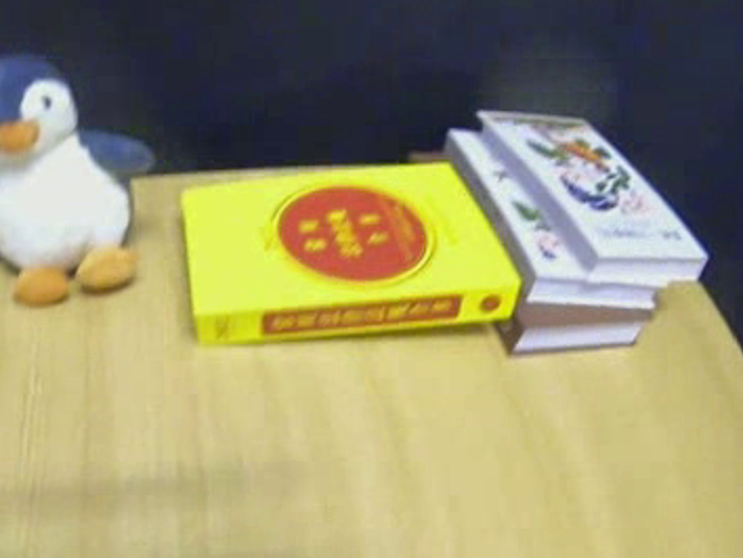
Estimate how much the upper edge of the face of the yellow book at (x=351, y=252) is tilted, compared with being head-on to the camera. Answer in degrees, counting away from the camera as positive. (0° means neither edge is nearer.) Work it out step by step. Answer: Normal (right, down, forward): [0.07, -0.71, -0.70]
Result: 47
